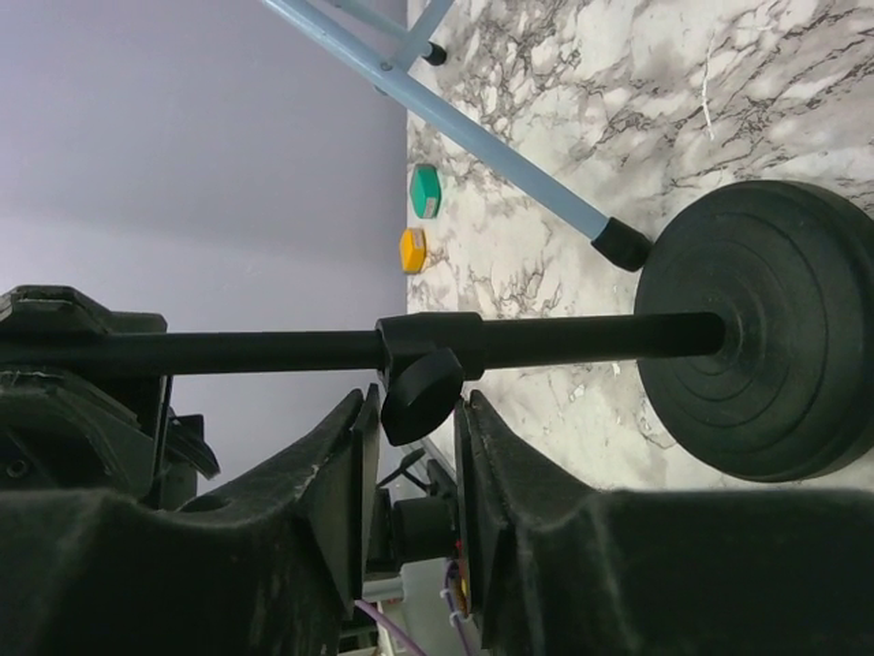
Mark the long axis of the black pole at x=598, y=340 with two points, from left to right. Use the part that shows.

x=484, y=347 and x=725, y=332

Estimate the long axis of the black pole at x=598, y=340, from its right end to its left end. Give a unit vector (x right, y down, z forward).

x=-0.94, y=0.04, z=-0.33

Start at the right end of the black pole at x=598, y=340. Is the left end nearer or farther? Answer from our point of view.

nearer

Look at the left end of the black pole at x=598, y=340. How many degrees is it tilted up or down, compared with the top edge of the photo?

3° down

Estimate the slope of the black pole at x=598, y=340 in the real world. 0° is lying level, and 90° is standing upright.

88°

